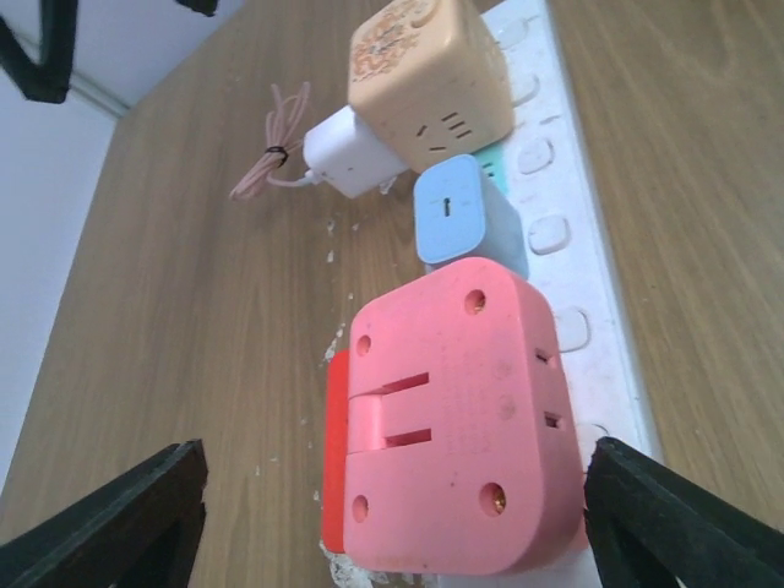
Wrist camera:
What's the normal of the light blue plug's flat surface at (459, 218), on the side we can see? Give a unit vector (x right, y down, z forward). [-0.54, -0.37, -0.76]
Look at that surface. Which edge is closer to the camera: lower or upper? the lower edge
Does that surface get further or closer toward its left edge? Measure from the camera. further
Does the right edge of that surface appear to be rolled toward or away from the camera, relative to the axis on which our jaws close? toward the camera
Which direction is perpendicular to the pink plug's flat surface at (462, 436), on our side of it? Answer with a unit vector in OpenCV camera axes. [-0.69, -0.33, -0.65]
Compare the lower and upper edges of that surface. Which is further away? the upper edge
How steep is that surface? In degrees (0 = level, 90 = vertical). 9 deg
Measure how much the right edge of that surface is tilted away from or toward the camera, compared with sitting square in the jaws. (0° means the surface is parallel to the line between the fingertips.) toward the camera by 43 deg
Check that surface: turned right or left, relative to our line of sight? left
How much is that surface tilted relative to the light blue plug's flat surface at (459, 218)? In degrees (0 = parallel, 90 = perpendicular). 11 deg
